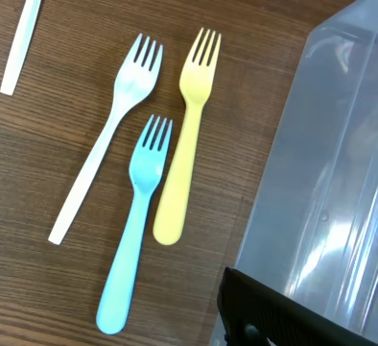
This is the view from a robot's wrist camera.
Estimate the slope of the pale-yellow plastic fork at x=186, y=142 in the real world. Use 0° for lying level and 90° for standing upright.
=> 0 deg
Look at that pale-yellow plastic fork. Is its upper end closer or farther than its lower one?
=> farther
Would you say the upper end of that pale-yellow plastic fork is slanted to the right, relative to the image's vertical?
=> yep
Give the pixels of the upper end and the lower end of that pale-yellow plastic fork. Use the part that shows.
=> x=208, y=29 and x=165, y=245
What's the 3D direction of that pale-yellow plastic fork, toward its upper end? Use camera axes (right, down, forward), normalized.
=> [0.18, -0.98, 0.12]
